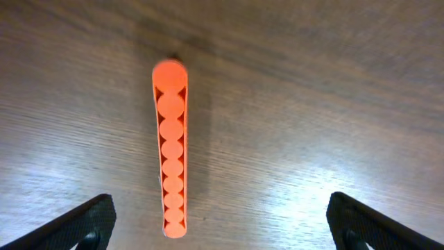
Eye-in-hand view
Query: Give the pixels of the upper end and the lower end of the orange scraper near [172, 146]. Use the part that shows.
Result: [169, 59] and [176, 238]
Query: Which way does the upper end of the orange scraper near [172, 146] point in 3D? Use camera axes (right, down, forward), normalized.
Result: x=0.04, y=-0.94, z=-0.34
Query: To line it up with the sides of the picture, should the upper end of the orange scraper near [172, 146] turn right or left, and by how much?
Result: turn it right by 2 degrees
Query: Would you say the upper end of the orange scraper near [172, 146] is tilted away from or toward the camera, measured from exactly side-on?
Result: toward
